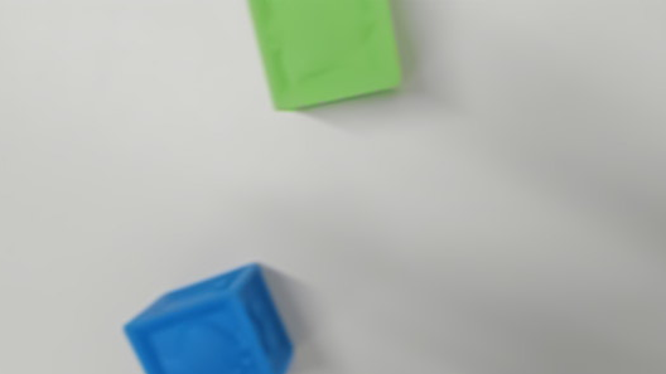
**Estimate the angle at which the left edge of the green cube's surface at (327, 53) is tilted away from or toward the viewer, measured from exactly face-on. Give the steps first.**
Normal (right, down, forward): (-0.08, 0.11, -0.99)
Result: Away by 5°

